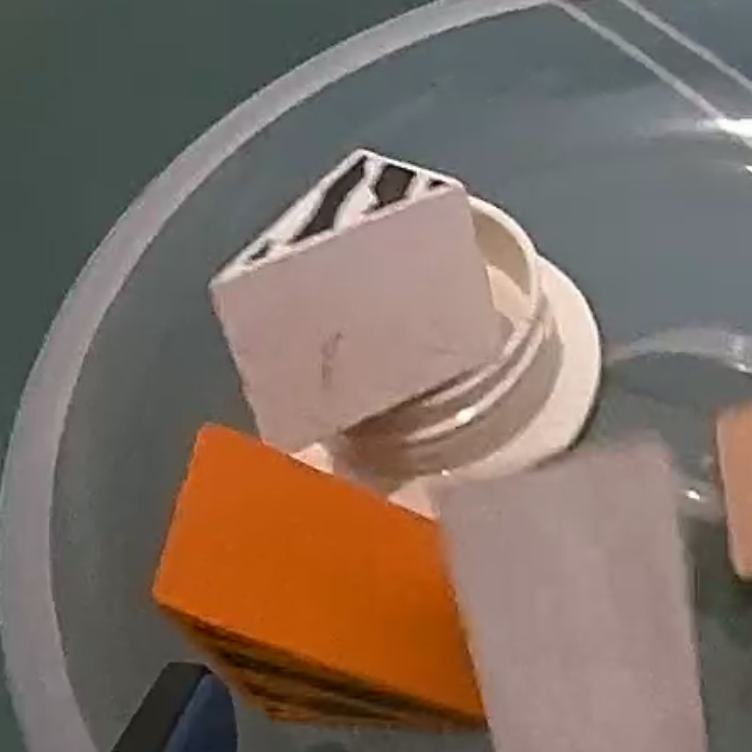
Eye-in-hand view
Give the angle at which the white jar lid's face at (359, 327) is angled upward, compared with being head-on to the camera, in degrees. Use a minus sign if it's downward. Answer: -14
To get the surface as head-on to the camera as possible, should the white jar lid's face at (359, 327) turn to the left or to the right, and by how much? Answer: Turn it 23° left
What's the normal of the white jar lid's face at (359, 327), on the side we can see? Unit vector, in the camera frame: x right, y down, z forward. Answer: (0.40, 0.27, -0.88)
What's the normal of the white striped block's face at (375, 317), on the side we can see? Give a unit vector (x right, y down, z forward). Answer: (0.40, 0.26, -0.88)
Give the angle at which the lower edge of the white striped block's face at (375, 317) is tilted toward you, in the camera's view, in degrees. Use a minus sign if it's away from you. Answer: -14
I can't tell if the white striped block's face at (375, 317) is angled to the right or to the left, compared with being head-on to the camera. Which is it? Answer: Right
